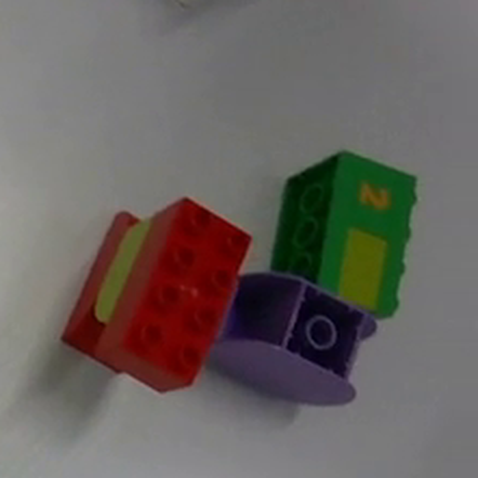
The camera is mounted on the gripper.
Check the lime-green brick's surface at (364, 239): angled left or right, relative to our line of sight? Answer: Right.
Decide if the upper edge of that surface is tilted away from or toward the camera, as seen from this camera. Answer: Away.
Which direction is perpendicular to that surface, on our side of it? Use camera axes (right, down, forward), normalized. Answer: (0.60, -0.28, -0.75)
